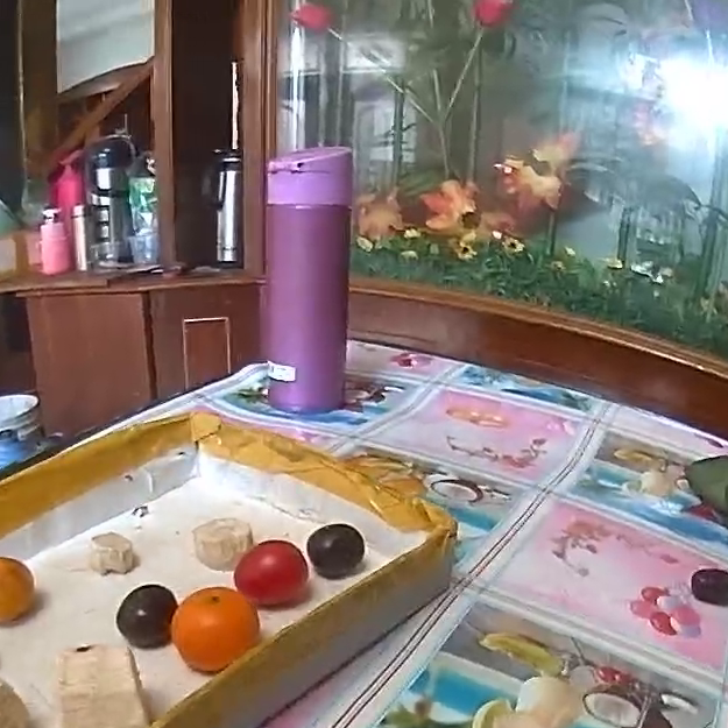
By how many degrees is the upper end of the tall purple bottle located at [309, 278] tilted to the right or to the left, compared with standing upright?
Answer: 1° right.
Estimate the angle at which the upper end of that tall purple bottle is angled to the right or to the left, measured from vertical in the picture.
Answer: 3° right.
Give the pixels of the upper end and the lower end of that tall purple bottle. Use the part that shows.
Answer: [315, 147] and [303, 413]
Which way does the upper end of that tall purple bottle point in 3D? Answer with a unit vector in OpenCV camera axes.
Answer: x=0.08, y=-0.97, z=-0.23
